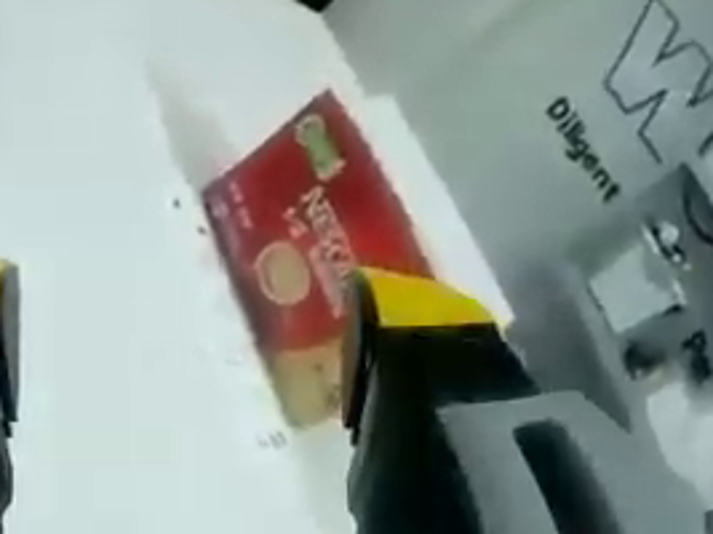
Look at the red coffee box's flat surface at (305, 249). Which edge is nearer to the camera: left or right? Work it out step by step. Normal (right, down, forward): [-0.50, 0.09, -0.86]
Result: Right.
